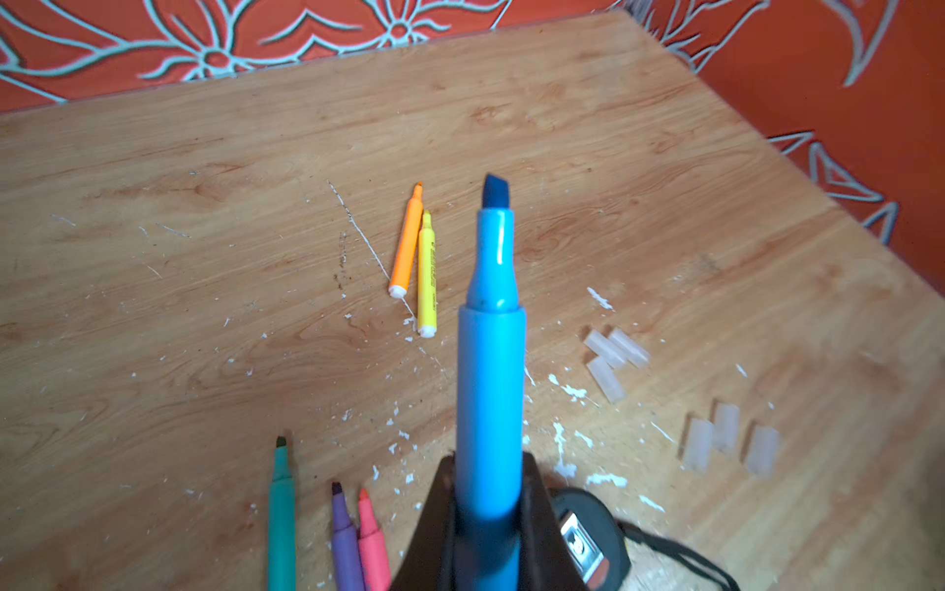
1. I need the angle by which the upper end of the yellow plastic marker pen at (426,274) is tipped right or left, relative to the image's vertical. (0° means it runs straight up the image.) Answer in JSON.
{"direction": "none", "degrees": 0}
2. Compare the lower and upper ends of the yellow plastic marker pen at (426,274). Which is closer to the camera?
lower
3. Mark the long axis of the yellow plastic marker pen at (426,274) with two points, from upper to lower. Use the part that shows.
(426,211) and (427,337)
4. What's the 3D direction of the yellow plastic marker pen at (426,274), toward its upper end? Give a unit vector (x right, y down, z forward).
[-0.07, -0.90, 0.44]
